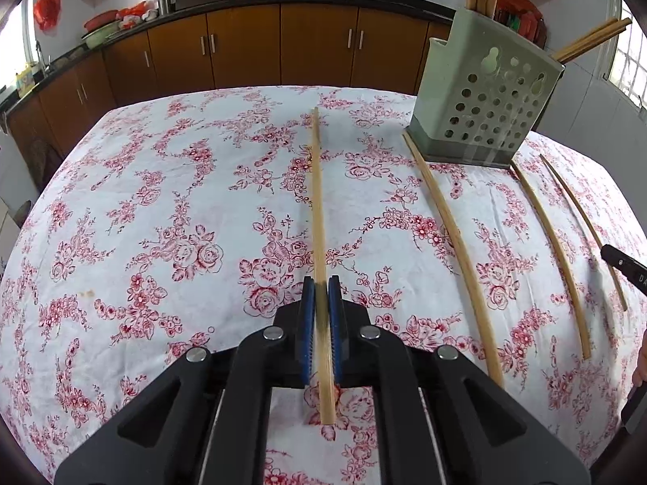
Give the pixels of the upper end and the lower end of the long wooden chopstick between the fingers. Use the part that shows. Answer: column 314, row 106 and column 326, row 425
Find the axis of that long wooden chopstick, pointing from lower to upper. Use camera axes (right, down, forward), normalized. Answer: [-0.04, -0.85, 0.53]
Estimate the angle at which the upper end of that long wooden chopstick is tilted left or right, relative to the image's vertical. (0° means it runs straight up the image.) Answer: left by 2 degrees
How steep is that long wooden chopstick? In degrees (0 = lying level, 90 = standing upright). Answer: 1 degree
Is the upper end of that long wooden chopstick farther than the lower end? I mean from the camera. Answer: yep
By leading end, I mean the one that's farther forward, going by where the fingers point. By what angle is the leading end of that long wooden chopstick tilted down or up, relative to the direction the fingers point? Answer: up by 38 degrees
